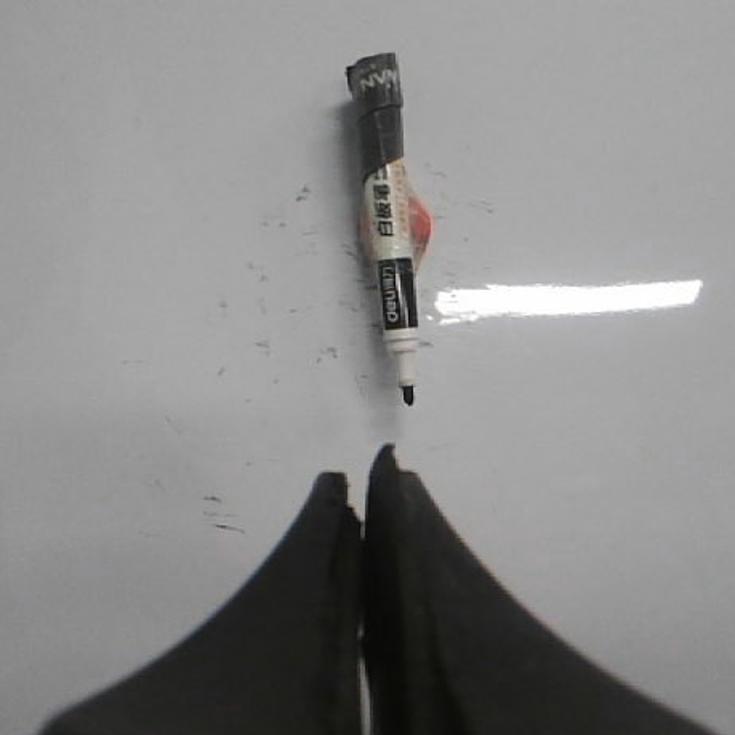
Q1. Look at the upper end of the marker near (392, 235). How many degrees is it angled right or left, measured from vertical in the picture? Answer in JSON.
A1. {"direction": "left", "degrees": 6}

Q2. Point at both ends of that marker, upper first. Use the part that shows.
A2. (373, 54) and (409, 404)

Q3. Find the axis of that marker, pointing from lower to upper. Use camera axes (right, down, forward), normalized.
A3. (-0.10, -0.99, -0.03)

